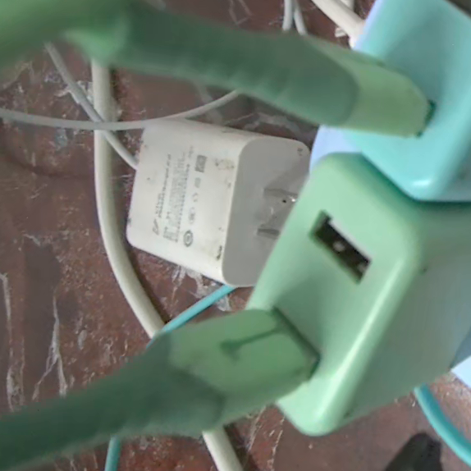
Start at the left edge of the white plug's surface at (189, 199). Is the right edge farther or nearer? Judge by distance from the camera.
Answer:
nearer
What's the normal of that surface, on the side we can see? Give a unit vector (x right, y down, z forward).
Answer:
(-0.85, 0.01, -0.53)
